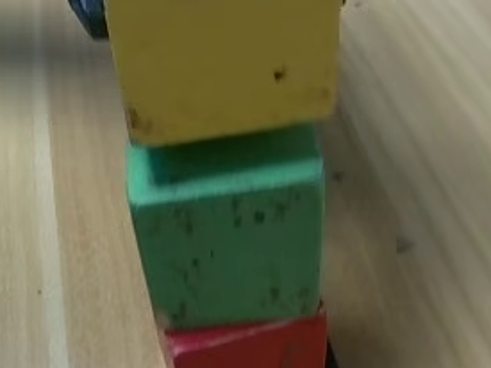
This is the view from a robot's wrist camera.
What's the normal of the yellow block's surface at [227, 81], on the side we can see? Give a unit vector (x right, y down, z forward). x=0.12, y=0.49, z=-0.86
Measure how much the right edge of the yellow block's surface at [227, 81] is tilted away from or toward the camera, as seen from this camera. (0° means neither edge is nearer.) Away by 6 degrees
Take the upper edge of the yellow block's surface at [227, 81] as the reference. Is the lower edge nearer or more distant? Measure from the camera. More distant
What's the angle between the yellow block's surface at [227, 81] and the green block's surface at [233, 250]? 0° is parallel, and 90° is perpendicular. 7 degrees
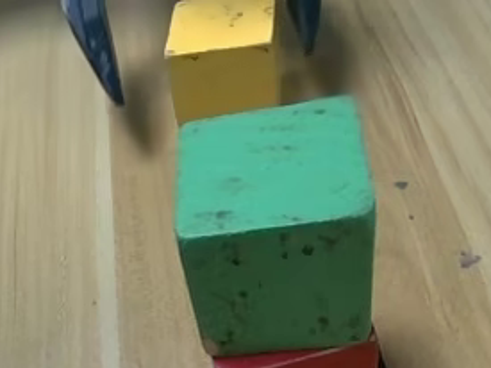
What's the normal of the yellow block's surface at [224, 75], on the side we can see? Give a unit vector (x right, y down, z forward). x=-0.04, y=0.58, z=-0.81
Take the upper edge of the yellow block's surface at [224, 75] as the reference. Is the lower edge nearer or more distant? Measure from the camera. More distant
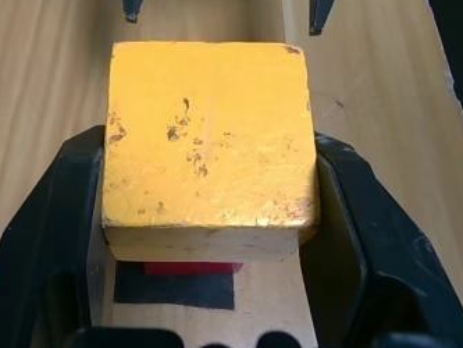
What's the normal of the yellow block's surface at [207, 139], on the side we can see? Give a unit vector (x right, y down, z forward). x=0.09, y=-0.28, z=-0.96
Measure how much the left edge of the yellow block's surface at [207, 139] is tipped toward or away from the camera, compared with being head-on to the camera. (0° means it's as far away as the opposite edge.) Toward by 3 degrees
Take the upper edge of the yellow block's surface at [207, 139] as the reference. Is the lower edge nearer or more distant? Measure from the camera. Nearer
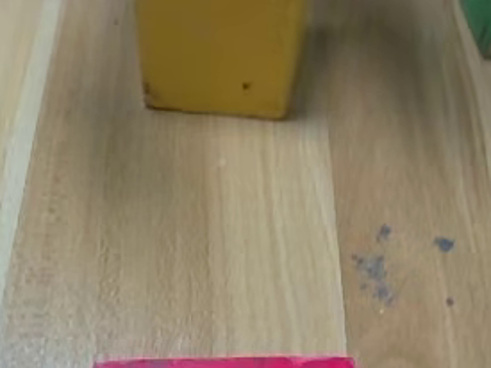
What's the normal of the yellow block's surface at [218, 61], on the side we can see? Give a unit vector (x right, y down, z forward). x=-0.15, y=0.63, z=-0.76
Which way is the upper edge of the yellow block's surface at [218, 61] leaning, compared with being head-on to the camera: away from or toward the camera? Toward
